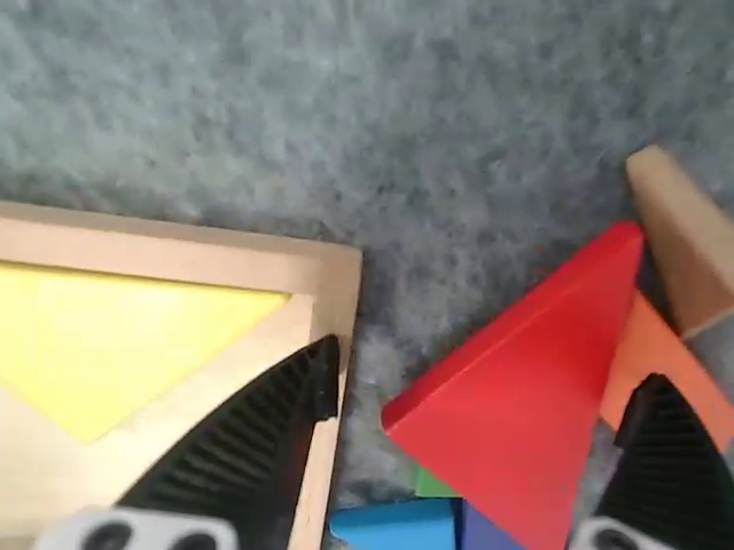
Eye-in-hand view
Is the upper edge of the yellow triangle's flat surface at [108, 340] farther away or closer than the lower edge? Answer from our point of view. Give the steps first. Normal (right, down, forward): (-0.02, 0.47, -0.88)
Result: Closer
